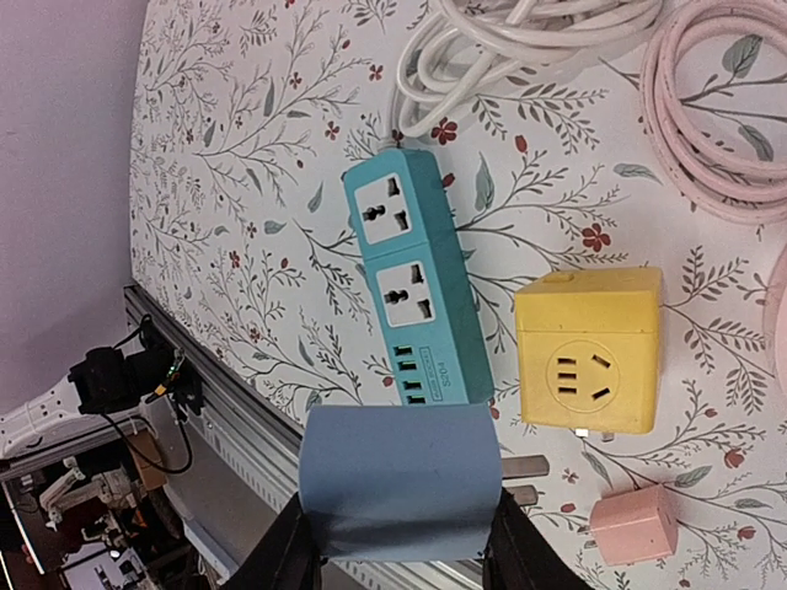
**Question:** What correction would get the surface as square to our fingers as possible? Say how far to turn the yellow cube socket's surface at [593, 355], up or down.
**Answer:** Turn it down by 12 deg.

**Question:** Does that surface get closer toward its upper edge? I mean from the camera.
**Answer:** Yes.

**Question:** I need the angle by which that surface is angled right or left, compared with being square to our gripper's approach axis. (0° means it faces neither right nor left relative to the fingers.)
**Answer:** Left by 38 deg.

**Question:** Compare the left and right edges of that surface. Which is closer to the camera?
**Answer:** Right.

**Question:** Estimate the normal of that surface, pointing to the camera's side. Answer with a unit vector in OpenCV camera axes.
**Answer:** (-0.61, 0.20, -0.77)

